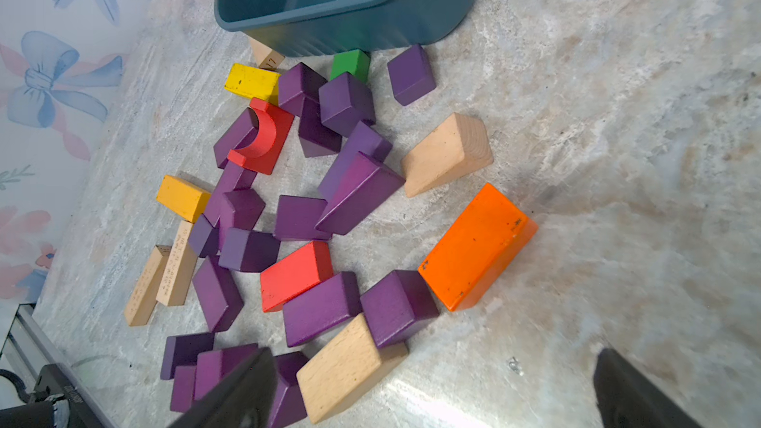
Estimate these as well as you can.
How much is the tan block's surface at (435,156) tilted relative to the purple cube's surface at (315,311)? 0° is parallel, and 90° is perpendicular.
20 degrees
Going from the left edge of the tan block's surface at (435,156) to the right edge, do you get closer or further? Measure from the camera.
closer
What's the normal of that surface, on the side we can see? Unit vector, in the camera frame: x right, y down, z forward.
[-0.82, -0.02, -0.58]
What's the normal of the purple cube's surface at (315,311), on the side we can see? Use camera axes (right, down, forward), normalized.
[-0.58, -0.12, -0.81]
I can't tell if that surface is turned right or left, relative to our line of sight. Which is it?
left
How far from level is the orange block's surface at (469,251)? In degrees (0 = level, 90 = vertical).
3 degrees
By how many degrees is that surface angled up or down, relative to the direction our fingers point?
39 degrees up
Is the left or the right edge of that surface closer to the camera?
right
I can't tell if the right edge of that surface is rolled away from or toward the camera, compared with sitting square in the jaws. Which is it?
toward
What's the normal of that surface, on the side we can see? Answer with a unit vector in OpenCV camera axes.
[-0.57, -0.13, -0.81]
